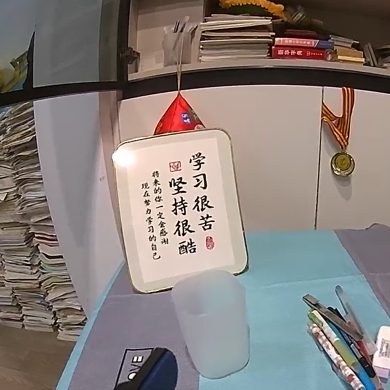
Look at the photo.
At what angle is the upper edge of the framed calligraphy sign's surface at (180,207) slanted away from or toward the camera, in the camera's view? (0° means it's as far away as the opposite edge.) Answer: away by 7 degrees
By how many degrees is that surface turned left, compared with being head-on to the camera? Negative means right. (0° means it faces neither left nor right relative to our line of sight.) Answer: -1
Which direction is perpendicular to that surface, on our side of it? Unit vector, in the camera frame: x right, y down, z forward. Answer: [0.07, -0.15, -0.99]
